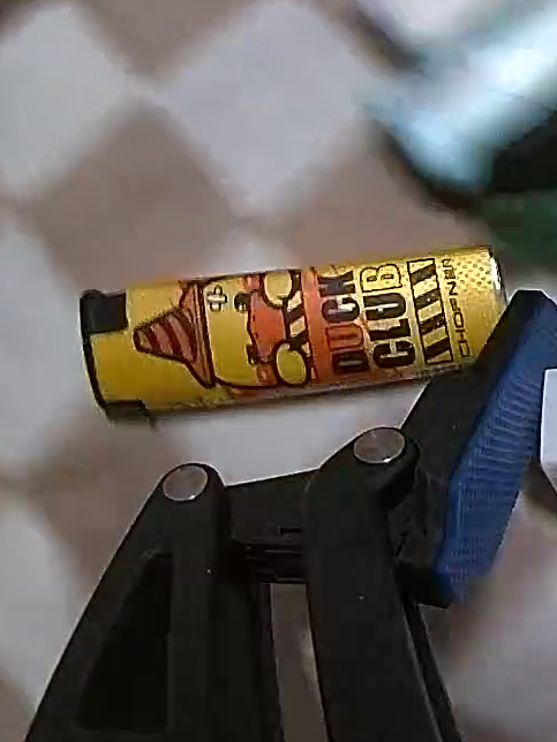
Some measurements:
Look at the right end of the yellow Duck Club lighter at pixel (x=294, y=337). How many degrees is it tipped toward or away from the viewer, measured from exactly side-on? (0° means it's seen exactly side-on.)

Toward by 14 degrees.

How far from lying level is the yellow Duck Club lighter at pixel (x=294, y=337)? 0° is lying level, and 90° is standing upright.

0 degrees.

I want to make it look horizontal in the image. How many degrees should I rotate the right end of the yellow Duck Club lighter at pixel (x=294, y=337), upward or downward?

Turn it down by 10 degrees.

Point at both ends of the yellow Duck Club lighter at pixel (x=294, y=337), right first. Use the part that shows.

(x=508, y=296) and (x=85, y=367)

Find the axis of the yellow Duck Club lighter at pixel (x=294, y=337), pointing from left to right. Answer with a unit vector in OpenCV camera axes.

(0.95, -0.19, -0.26)

